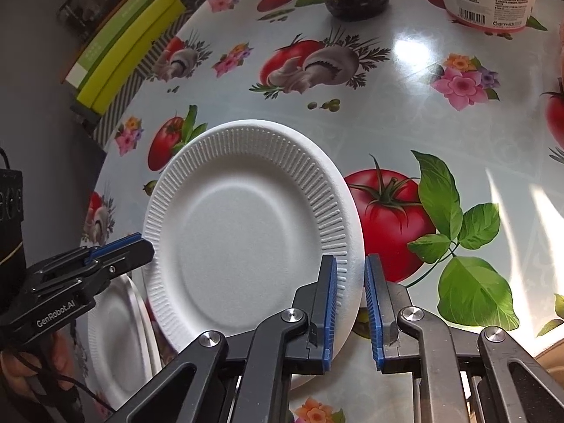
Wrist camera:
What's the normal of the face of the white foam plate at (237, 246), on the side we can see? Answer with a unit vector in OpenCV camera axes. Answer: [-0.45, -0.21, -0.87]
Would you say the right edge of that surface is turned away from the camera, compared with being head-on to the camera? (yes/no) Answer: No.
